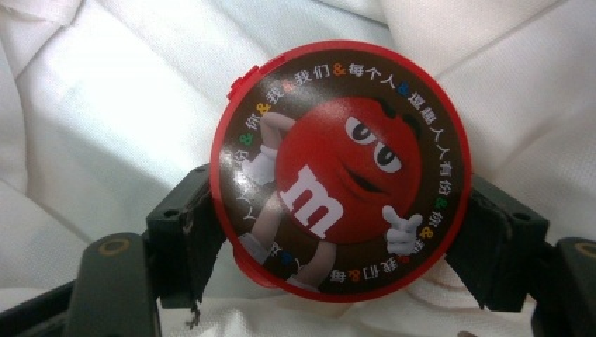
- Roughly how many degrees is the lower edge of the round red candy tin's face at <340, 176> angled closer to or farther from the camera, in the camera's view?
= farther from the camera by 6°
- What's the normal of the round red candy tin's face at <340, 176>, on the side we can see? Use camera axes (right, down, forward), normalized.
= x=-0.02, y=0.09, z=-1.00
